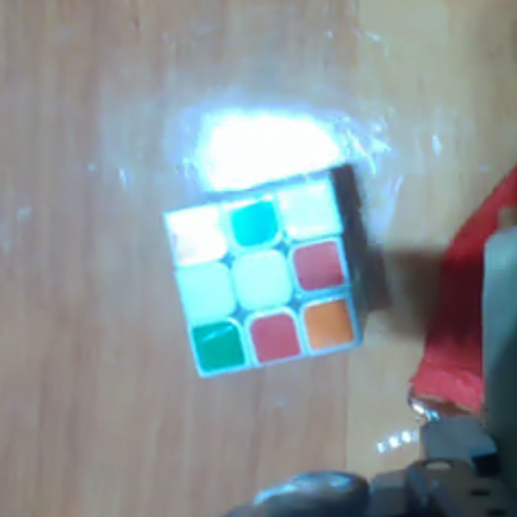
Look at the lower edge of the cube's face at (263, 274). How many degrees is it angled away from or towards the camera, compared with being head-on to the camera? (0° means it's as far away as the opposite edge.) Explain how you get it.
Normal (right, down, forward): (-0.14, 0.13, -0.98)
Result: Away from the camera by 9 degrees.

